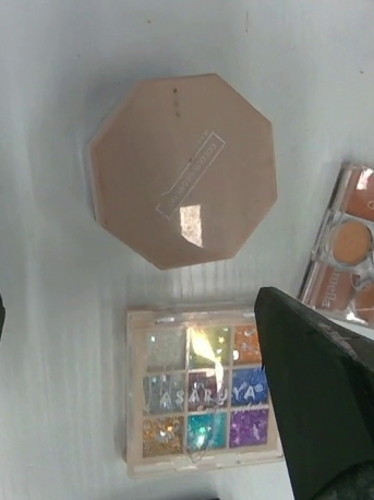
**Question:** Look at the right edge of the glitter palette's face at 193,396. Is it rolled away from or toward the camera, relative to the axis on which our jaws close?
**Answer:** away

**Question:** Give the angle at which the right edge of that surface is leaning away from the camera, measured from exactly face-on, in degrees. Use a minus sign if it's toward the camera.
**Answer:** 17

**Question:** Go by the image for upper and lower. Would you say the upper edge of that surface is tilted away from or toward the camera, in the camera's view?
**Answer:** toward

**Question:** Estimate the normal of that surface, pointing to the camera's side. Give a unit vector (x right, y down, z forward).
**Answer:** (0.26, 0.15, -0.95)

